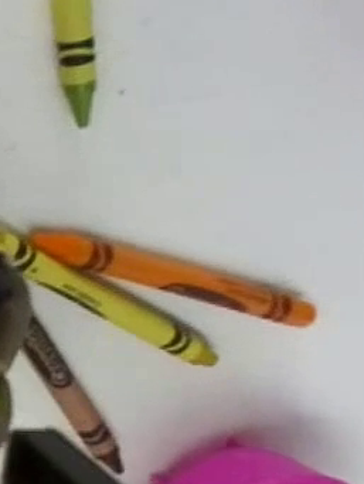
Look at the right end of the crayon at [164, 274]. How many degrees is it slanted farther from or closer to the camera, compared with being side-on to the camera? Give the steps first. Ends: right [315, 316]; left [29, 237]
Axis, left to right (right, down, forward): x=0.77, y=0.27, z=0.58
Result: 36 degrees farther from the camera
